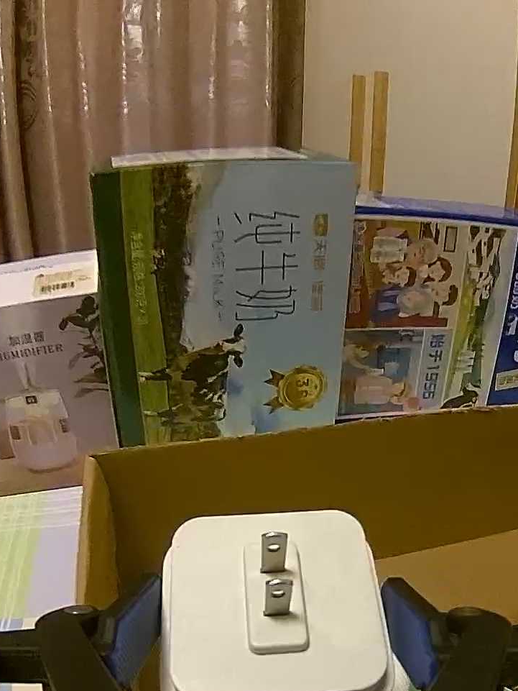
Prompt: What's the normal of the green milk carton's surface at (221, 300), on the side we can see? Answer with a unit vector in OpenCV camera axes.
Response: [0.27, 0.42, -0.87]

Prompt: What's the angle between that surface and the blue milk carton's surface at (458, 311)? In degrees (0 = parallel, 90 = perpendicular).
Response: 8 deg

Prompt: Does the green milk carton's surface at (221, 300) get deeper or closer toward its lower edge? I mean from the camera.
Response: deeper

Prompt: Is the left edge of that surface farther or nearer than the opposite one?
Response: nearer

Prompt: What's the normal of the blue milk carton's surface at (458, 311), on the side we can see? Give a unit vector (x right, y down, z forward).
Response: [0.13, 0.39, -0.91]

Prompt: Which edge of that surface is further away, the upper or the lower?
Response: the lower edge

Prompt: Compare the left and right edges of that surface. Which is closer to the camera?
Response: the left edge

